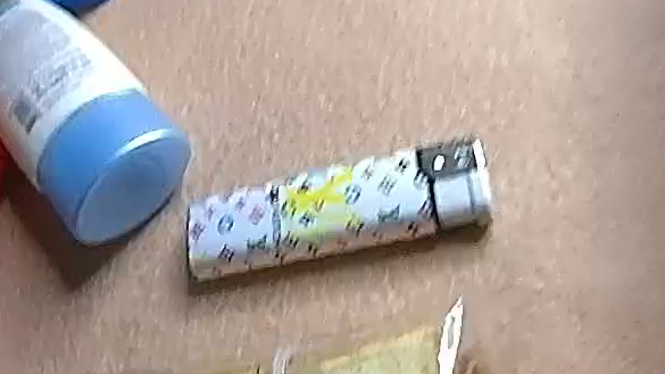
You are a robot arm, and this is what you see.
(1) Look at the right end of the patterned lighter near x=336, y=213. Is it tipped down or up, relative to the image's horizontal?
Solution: Up.
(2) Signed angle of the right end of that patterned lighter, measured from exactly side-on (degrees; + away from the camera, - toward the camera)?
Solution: -15
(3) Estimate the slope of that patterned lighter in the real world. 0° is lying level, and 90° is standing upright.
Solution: 0°.
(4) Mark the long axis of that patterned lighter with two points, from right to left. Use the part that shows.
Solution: x=492, y=182 and x=181, y=249
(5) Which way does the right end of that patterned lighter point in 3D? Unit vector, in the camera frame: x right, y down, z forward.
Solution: (0.95, -0.21, -0.24)
